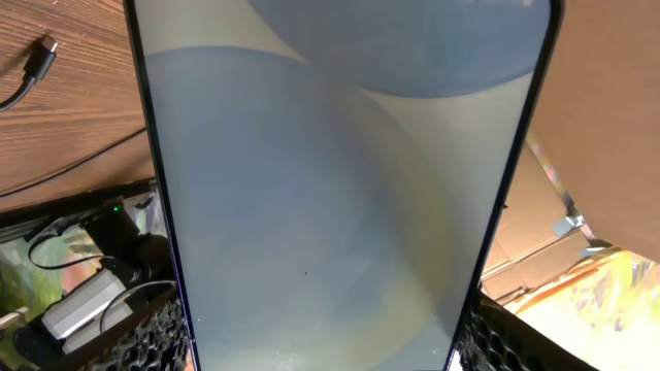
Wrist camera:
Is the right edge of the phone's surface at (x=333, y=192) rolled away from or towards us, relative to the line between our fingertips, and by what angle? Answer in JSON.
{"direction": "none", "degrees": 0}
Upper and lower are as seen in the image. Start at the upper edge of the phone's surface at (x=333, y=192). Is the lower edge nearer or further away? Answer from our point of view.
further away
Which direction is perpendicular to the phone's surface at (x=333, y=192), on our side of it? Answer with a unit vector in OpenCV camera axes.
[-0.01, 0.40, -0.91]
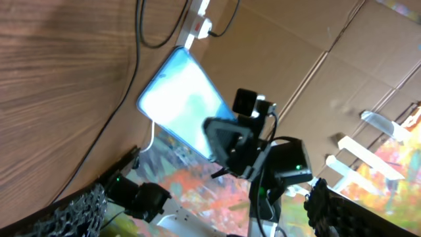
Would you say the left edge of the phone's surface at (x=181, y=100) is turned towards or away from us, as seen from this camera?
towards
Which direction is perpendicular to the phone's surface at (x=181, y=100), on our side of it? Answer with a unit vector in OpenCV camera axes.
[0.70, 0.31, -0.65]
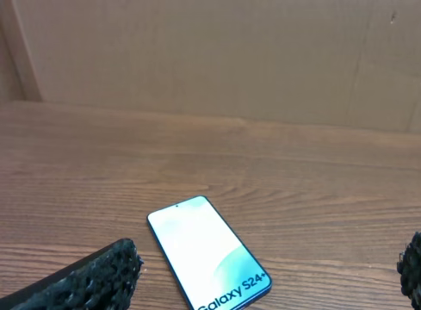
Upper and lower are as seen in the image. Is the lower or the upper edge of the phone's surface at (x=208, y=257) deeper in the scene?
upper
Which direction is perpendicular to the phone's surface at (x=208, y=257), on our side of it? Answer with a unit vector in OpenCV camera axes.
[-0.04, -0.86, -0.51]
